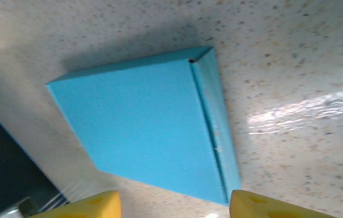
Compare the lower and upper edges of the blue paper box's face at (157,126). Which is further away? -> lower
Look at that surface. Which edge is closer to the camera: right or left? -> right
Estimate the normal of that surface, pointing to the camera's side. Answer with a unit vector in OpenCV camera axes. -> x=-0.52, y=0.49, z=-0.70
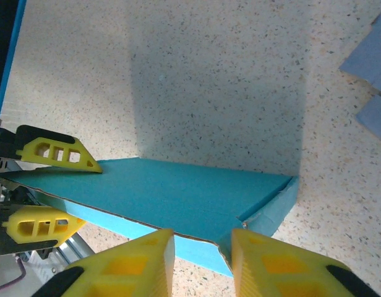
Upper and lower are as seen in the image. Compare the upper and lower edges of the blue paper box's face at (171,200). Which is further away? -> upper
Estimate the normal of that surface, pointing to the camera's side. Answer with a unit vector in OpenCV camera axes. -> x=0.01, y=-0.99, z=-0.11
